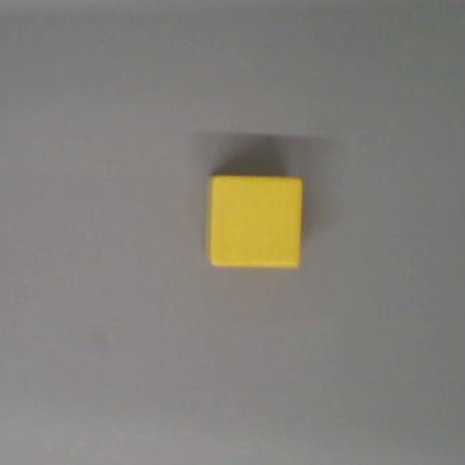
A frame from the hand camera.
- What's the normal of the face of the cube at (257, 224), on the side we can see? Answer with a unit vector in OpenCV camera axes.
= [0.09, 0.06, -0.99]
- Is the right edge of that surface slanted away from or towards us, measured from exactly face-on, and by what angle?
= 7 deg away
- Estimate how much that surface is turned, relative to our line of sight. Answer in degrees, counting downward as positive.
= 3
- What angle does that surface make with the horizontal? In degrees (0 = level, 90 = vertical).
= 1 deg
